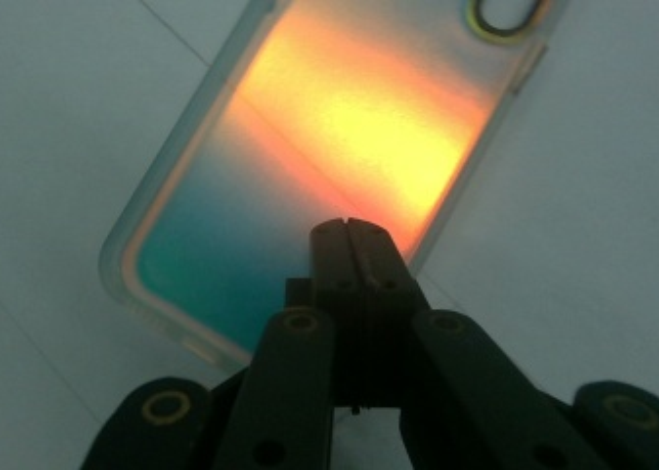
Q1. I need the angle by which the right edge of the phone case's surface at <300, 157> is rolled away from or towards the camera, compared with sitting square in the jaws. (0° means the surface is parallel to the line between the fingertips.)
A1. 6 degrees towards the camera

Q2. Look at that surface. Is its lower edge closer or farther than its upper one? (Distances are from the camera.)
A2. closer

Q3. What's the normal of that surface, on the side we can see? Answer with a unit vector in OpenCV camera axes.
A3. (-0.04, -0.08, -1.00)

